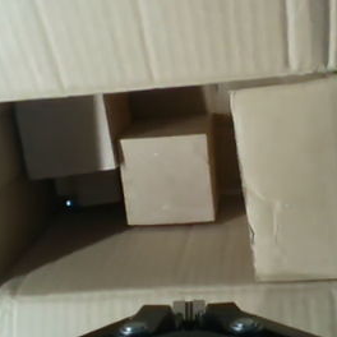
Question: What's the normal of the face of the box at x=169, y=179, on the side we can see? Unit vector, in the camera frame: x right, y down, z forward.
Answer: [-0.15, 0.29, -0.95]

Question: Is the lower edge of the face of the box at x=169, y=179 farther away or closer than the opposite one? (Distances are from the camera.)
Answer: farther away

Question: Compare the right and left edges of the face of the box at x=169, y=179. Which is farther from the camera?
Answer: left

